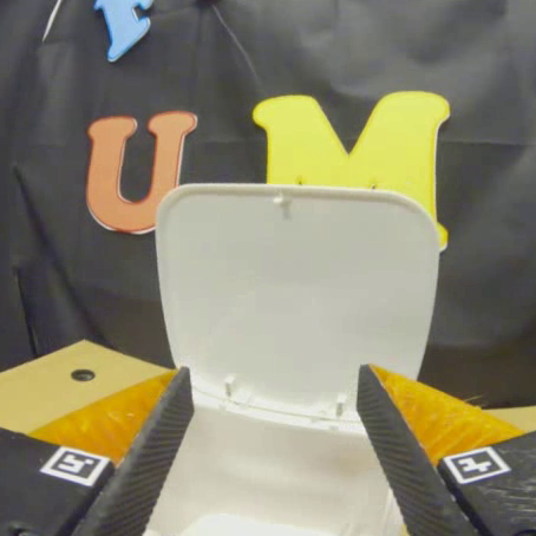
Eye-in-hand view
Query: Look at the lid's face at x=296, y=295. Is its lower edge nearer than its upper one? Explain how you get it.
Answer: Normal (right, down, forward): (-0.34, 0.30, -0.89)
Result: No.
